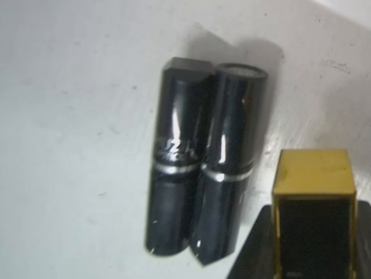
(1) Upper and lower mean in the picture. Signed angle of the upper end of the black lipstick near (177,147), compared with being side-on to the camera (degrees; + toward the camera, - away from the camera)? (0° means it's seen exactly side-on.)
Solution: 29
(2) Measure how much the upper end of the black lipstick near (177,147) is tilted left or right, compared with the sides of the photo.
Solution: 8° right
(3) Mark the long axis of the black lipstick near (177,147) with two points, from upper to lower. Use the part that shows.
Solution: (190,59) and (163,255)
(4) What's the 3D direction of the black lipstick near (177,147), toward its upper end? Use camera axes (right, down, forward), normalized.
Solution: [0.09, -0.90, -0.43]
